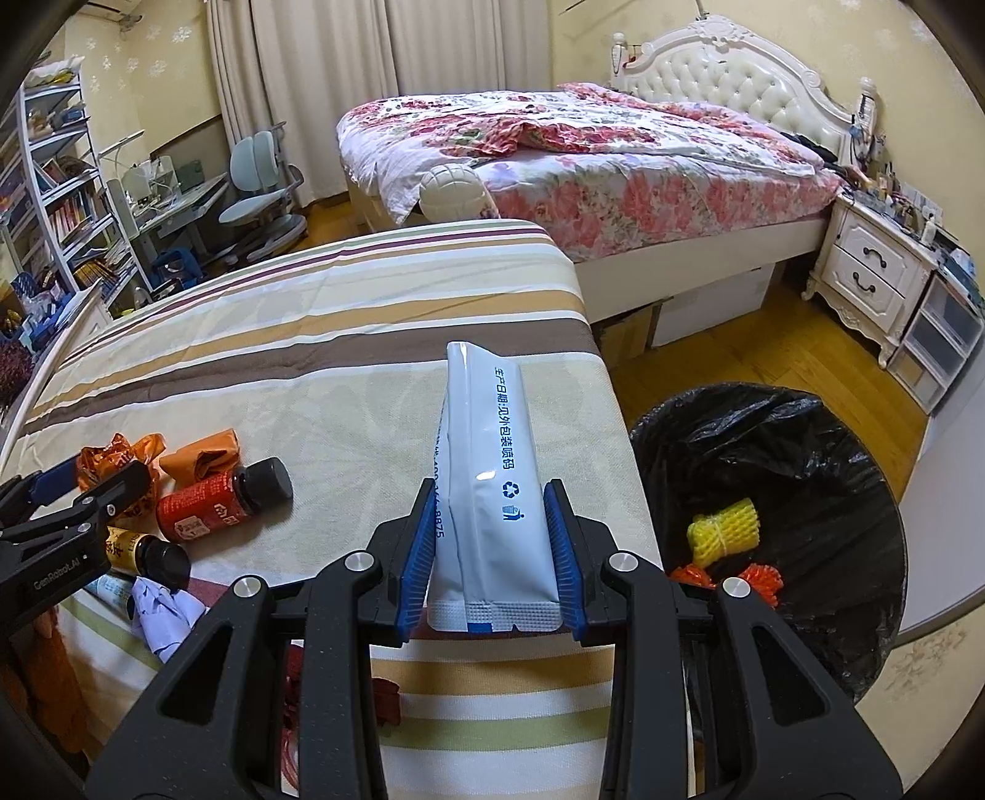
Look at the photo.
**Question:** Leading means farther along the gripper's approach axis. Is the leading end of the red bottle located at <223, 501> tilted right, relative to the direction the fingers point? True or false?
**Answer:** true

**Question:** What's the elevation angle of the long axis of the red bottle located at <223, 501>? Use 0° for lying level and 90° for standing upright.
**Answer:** 2 deg

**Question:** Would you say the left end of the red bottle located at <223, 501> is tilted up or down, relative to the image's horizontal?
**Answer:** down

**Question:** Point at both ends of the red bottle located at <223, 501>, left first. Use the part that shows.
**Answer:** <160, 529> and <287, 473>

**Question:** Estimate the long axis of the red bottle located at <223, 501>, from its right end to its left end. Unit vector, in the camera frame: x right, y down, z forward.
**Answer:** (-0.88, 0.38, -0.30)

